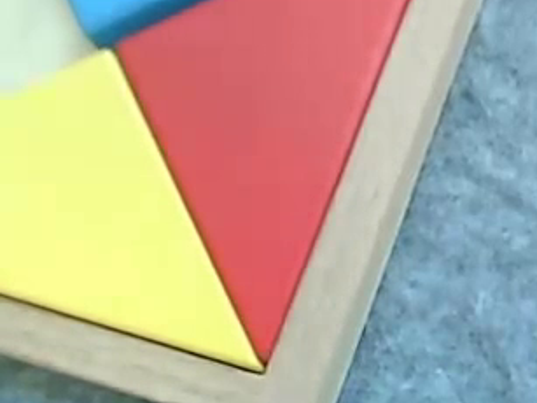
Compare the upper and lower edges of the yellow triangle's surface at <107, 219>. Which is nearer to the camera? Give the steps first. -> Normal (right, down, forward): (-0.34, -0.40, -0.85)
Result: Lower.
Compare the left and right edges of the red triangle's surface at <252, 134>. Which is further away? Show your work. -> Normal (right, down, forward): (-0.33, -0.40, -0.86)
Result: Left.
